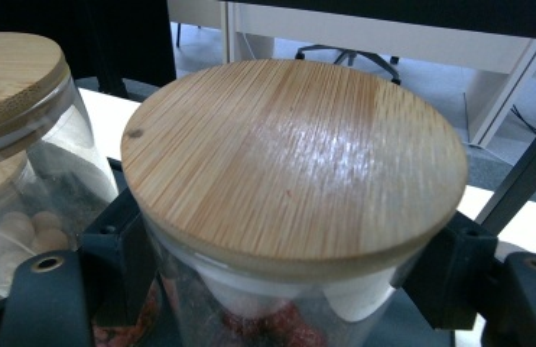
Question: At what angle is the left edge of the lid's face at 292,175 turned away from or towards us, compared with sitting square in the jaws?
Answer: away by 1°

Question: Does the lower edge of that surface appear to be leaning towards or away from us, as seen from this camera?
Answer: towards

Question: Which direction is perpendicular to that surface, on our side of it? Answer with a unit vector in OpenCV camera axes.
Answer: [0.04, -0.72, -0.69]

